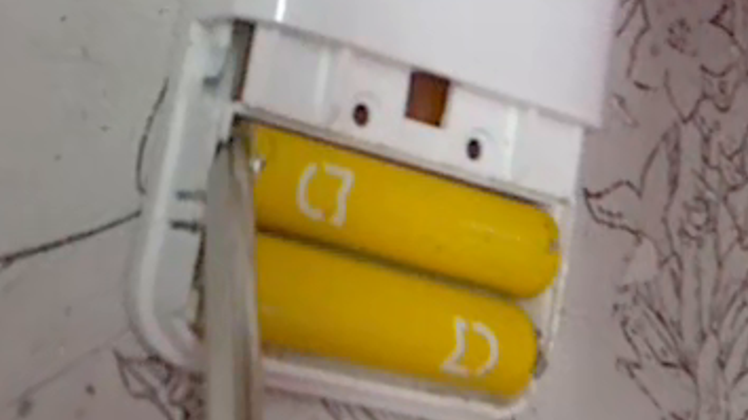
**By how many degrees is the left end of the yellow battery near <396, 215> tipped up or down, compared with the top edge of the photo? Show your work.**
Ends: left <239, 167>; right <559, 264>
Result: 17 degrees up

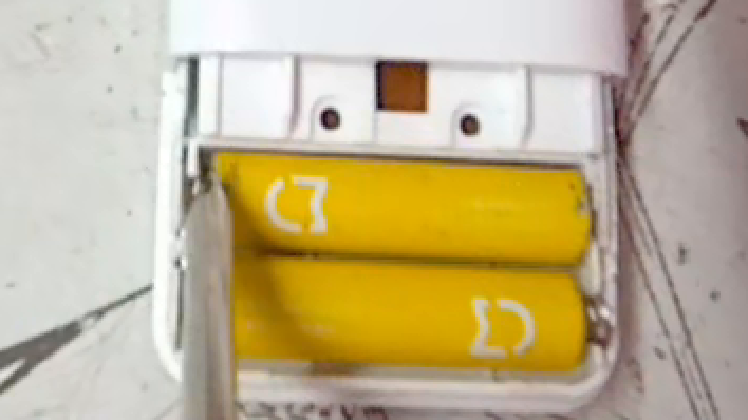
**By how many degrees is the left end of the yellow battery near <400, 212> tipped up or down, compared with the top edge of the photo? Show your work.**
Ends: left <214, 199>; right <592, 224>
Result: 4 degrees up

